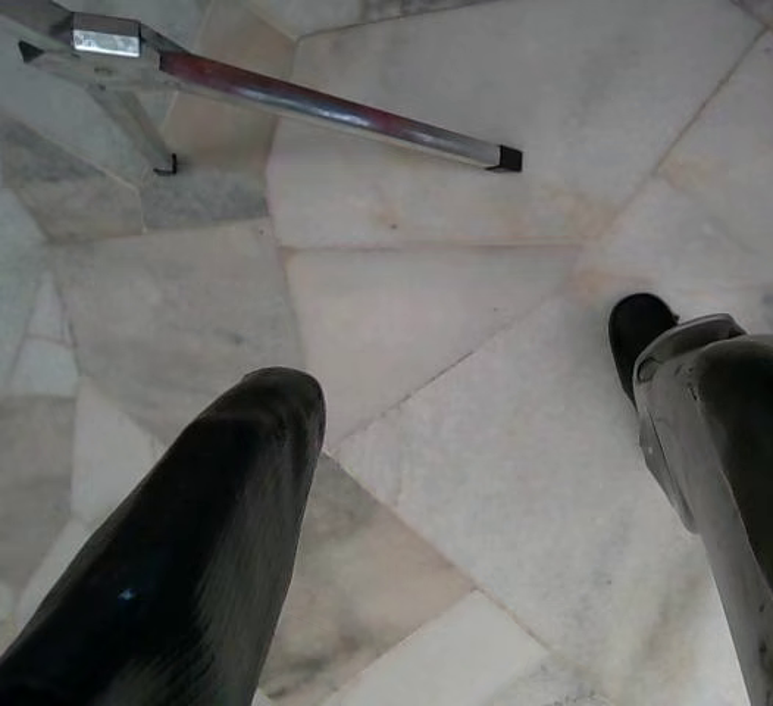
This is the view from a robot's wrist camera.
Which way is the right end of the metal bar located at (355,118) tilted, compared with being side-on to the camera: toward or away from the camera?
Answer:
away
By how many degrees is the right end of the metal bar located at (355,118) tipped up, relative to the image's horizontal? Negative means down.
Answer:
-16
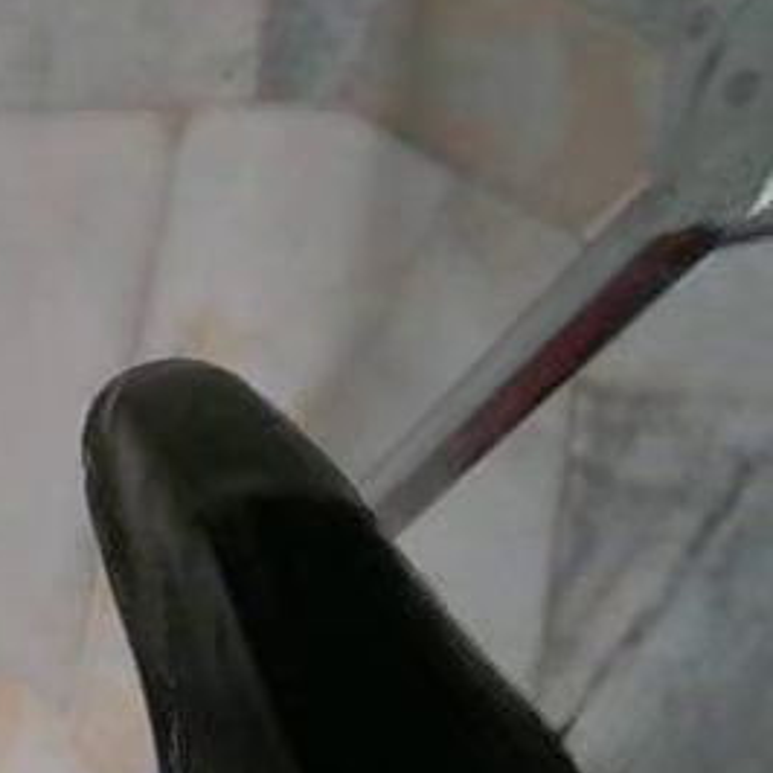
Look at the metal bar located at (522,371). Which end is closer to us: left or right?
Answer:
right
